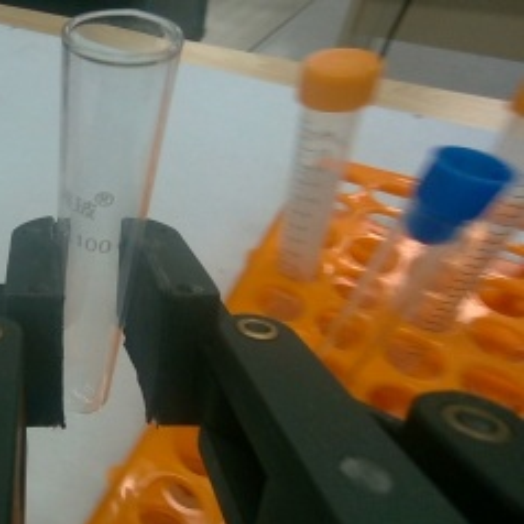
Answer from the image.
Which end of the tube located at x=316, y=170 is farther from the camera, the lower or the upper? Lower.
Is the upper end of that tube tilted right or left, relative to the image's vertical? Right.
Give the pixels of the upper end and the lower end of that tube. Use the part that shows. x=344, y=49 and x=291, y=278
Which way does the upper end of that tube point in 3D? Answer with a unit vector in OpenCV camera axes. (0.11, -0.71, -0.70)
